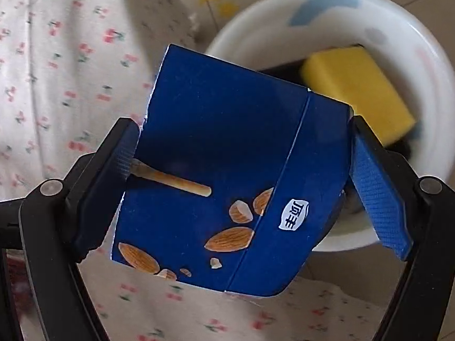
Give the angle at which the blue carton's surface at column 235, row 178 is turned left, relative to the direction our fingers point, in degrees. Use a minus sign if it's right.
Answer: -4
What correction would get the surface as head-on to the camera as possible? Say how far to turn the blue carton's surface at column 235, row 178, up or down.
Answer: turn it 17 deg up
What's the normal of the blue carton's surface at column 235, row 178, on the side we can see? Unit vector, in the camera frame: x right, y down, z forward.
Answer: x=0.02, y=0.27, z=-0.96
